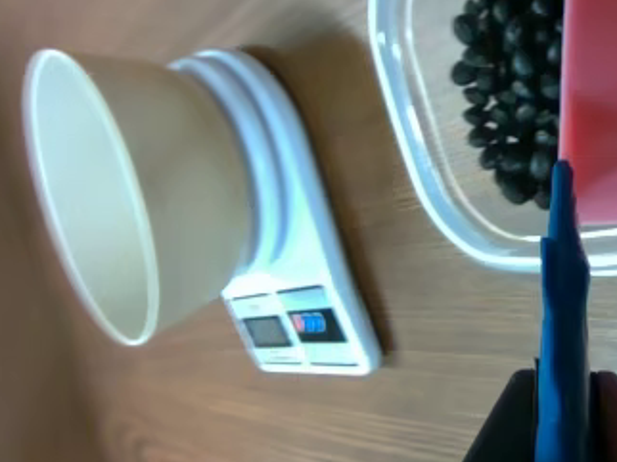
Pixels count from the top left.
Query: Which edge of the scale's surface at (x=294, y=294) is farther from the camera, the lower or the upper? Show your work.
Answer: Normal (right, down, forward): x=-0.81, y=0.35, z=-0.47
Result: Lower.
